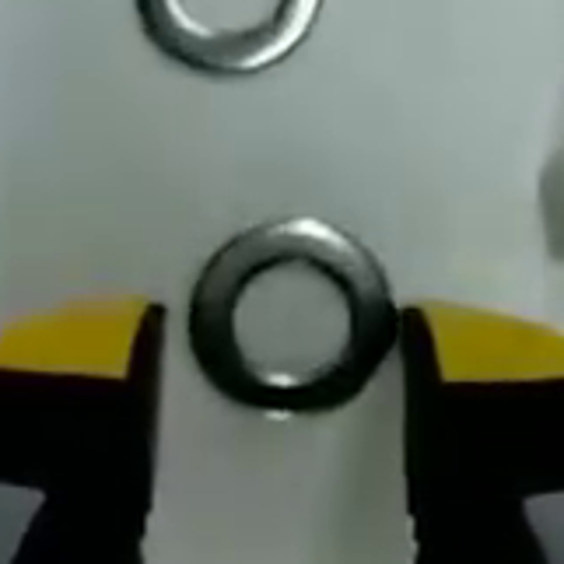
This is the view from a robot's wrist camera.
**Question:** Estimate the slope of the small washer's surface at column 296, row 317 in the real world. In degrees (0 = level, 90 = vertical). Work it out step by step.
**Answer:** Normal (right, down, forward): (0.01, 0.07, -1.00)
Up: (0.00, 0.06, -1.00)
Result: 0°.

